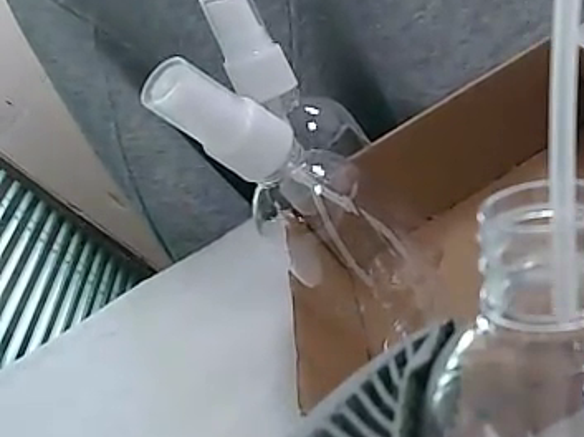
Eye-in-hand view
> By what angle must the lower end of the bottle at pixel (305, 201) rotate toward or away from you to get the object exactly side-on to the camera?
Turn it toward me by 36°
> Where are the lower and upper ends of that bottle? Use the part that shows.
(425, 330) and (171, 57)
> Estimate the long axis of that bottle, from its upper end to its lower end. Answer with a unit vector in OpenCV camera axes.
(0.56, 0.61, 0.56)
